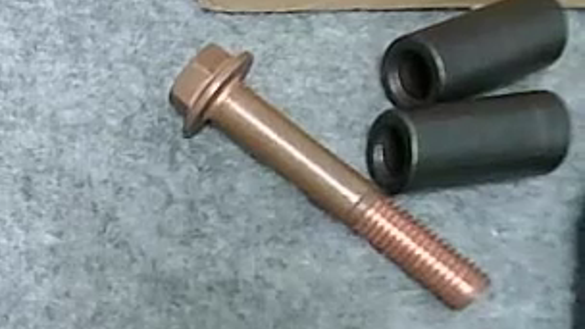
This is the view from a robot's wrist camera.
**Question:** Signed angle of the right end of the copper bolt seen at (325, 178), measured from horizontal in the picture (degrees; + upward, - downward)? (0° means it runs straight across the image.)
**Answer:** -38

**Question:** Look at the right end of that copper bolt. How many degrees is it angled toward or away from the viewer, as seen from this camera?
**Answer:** 4 degrees toward

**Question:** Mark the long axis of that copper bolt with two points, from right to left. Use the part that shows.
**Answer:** (478, 296) and (184, 68)

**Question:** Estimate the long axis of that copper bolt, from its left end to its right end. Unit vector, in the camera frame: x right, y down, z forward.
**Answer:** [0.76, 0.64, -0.09]

